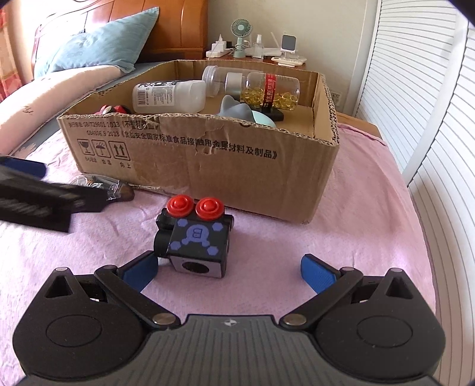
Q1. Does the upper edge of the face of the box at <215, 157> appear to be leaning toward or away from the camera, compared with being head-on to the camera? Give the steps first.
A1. Normal (right, down, forward): (-0.27, 0.65, -0.71)
Result: Toward.

